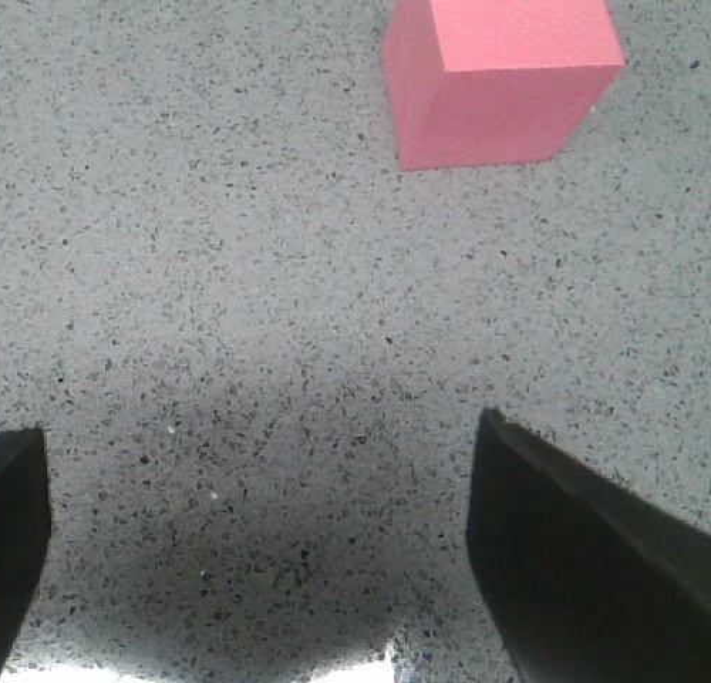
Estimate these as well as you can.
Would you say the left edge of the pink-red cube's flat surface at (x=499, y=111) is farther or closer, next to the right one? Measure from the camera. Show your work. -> Normal (right, down, forward): (0.10, 0.95, -0.31)
Result: Closer
